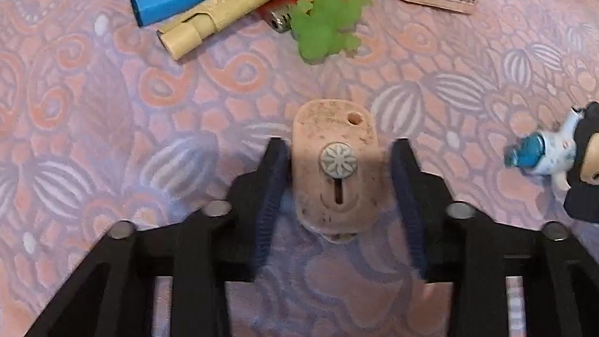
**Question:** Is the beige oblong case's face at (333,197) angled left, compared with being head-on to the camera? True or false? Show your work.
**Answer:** Normal (right, down, forward): [0.15, -0.21, -0.97]
Result: false

